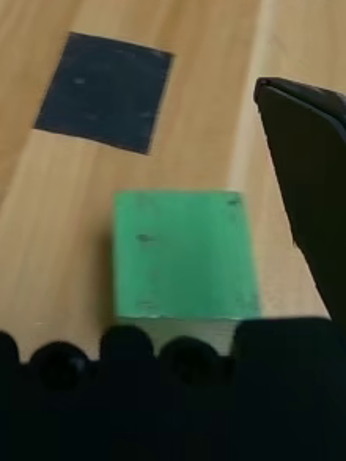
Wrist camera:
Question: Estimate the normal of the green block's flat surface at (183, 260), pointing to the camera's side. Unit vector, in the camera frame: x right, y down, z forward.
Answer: (0.10, -0.37, -0.92)

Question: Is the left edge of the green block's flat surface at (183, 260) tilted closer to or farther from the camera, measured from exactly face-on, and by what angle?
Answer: 7 deg closer to the camera

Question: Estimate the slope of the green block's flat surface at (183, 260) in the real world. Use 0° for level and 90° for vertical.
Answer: 0 deg

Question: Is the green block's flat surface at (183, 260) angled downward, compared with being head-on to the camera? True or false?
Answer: false

